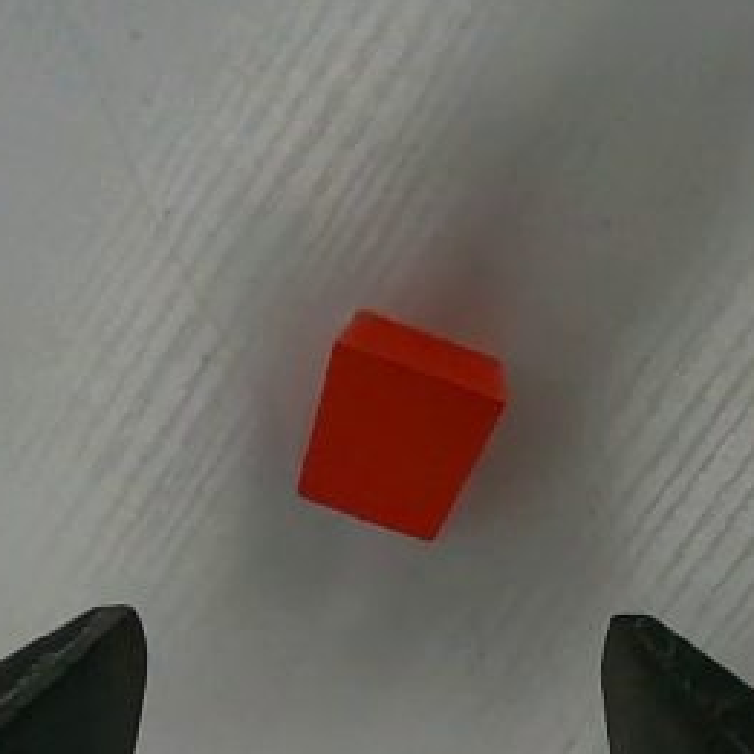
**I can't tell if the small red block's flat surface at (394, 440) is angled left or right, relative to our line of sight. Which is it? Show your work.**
Normal (right, down, forward): (-0.21, 0.63, -0.75)
Result: Left

